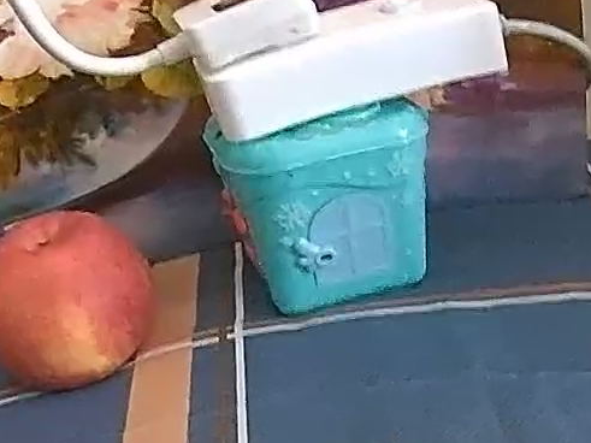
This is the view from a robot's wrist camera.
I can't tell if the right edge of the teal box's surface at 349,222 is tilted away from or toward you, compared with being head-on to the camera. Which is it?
Away.
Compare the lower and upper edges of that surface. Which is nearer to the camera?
Upper.
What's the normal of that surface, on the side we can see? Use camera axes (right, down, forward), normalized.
(0.28, 0.44, -0.86)
